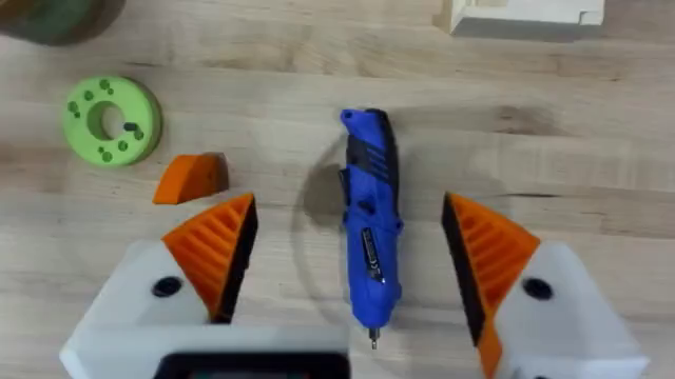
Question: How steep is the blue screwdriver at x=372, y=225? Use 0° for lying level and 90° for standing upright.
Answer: 3 degrees

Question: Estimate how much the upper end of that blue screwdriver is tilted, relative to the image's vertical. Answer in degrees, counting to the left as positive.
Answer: 1

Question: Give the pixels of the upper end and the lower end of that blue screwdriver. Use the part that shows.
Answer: x=371, y=109 and x=374, y=348

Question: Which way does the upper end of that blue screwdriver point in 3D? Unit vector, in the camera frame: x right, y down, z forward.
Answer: (-0.01, -1.00, -0.03)

